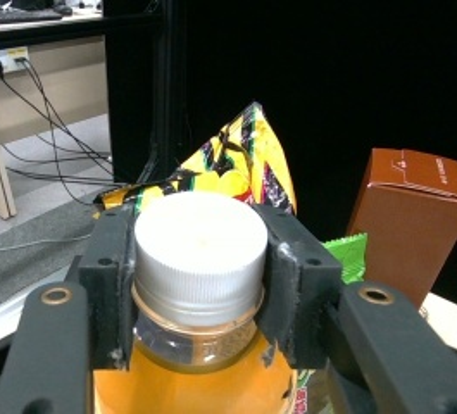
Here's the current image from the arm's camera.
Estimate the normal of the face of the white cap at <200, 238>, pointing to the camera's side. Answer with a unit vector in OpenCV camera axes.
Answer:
(0.13, -0.82, -0.55)
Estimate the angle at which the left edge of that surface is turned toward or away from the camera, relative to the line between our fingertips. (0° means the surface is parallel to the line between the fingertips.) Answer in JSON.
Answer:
{"direction": "toward", "degrees": 2}
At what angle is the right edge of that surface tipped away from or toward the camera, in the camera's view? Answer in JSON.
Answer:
{"direction": "away", "degrees": 8}
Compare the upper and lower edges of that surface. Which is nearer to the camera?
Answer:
The lower edge.
